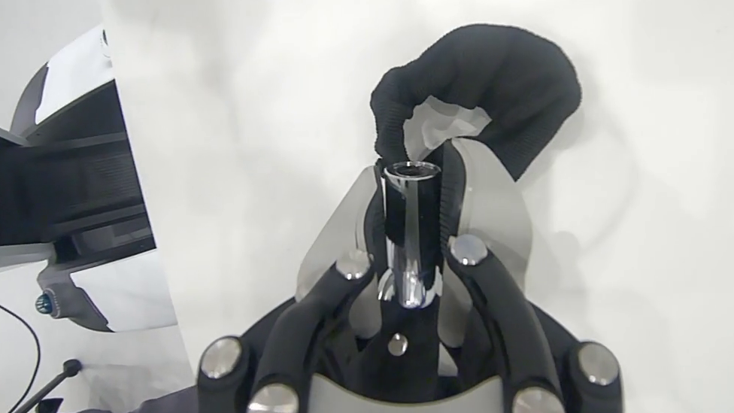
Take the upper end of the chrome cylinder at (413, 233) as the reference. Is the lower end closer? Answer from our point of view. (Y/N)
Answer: N
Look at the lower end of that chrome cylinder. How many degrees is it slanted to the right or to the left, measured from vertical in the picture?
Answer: 3 degrees right
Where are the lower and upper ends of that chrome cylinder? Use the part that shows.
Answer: (417, 308) and (410, 162)
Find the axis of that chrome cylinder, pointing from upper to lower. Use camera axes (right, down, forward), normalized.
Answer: x=0.06, y=0.99, z=0.15
